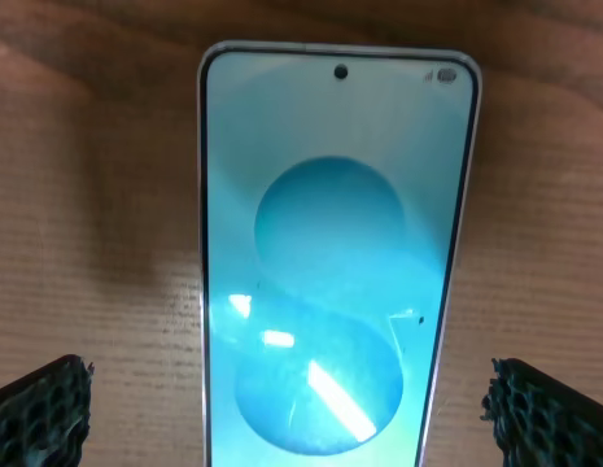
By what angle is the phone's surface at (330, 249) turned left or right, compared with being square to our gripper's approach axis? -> 0°
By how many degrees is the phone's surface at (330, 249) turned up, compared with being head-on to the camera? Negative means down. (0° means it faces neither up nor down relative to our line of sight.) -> -19
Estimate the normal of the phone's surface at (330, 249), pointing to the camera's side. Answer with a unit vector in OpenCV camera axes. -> [0.03, 0.28, -0.96]
